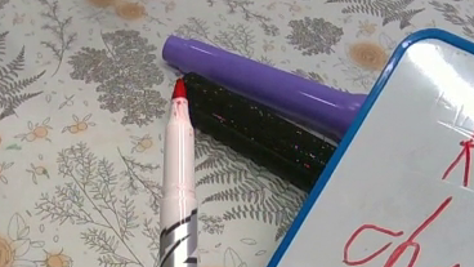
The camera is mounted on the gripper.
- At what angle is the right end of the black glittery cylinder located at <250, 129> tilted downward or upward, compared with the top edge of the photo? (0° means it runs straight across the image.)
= Downward by 30°.
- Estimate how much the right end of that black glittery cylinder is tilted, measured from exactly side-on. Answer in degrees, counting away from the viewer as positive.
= -18
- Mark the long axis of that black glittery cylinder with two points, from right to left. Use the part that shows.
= <322, 172> and <178, 87>
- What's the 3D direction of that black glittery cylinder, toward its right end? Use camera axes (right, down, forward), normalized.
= [0.82, 0.48, -0.32]
